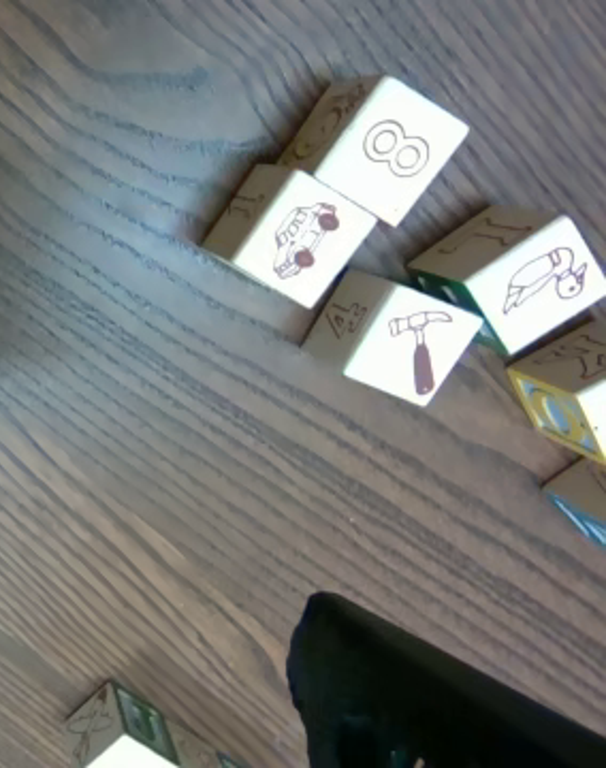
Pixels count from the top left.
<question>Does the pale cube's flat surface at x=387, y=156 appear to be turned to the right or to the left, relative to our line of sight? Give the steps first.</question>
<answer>Normal (right, down, forward): (0.43, 0.31, -0.85)
Result: to the right</answer>
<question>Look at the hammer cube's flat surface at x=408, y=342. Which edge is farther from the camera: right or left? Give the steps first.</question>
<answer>Normal (right, down, forward): (0.39, 0.33, -0.86)
Result: the right edge</answer>
